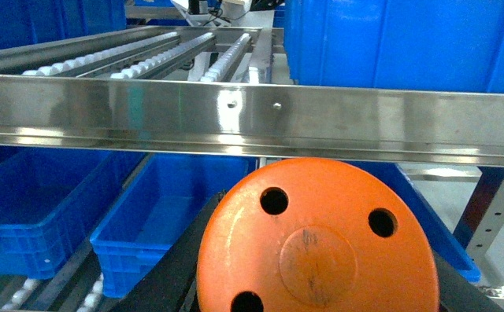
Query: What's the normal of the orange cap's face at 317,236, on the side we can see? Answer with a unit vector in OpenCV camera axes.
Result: x=-0.03, y=-0.22, z=-0.97
